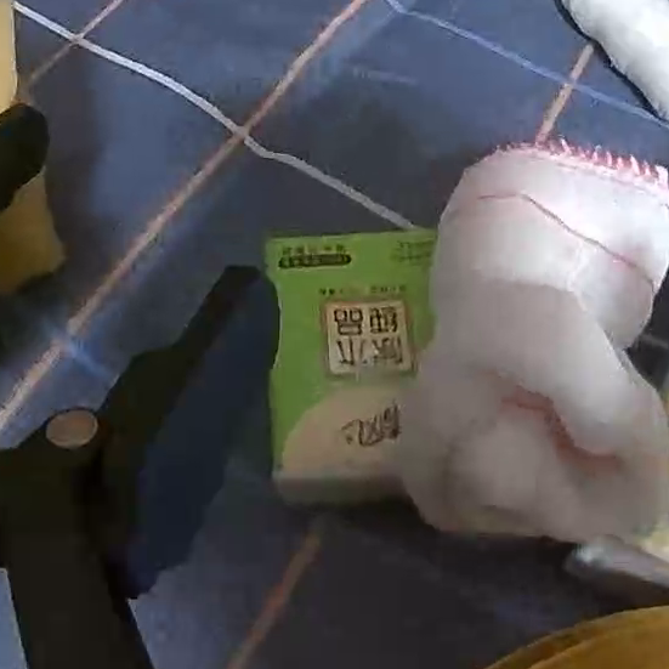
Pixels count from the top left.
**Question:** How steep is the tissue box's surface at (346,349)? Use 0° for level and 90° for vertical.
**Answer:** 3 degrees

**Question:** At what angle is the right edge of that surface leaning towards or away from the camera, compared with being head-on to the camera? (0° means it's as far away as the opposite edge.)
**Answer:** 4 degrees towards

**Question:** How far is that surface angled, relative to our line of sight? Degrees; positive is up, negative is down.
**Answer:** 26

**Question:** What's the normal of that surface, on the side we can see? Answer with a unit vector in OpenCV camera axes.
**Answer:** [-0.08, -0.45, -0.89]

